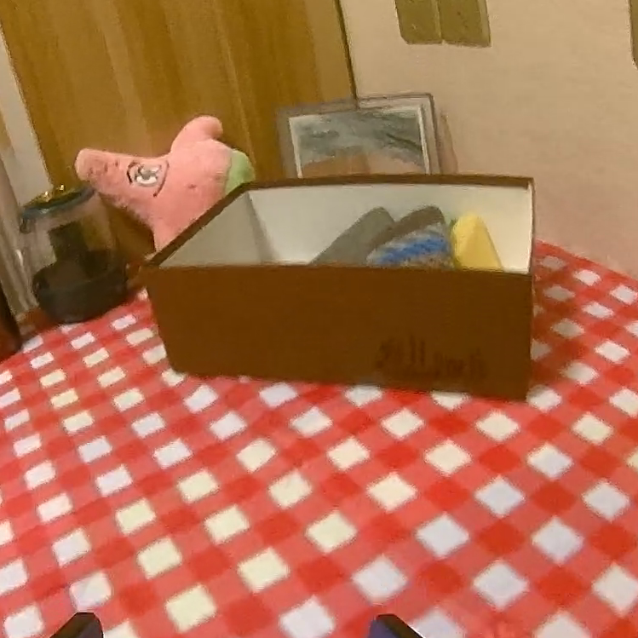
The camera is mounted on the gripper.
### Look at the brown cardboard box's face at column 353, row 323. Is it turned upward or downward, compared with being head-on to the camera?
down

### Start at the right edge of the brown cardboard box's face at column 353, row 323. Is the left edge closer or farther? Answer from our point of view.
farther

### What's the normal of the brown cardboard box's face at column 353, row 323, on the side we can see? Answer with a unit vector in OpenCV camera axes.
[-0.31, 0.50, -0.81]

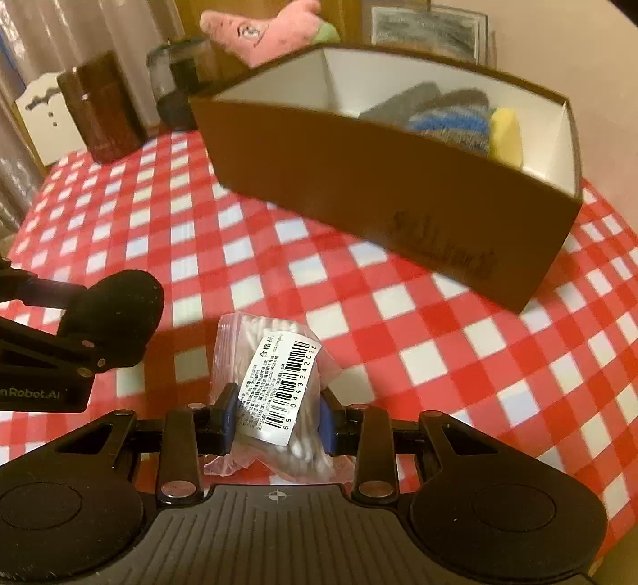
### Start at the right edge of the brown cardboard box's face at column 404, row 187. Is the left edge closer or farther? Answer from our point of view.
farther

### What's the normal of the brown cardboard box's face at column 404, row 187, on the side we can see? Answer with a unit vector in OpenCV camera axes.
[-0.57, 0.69, -0.44]

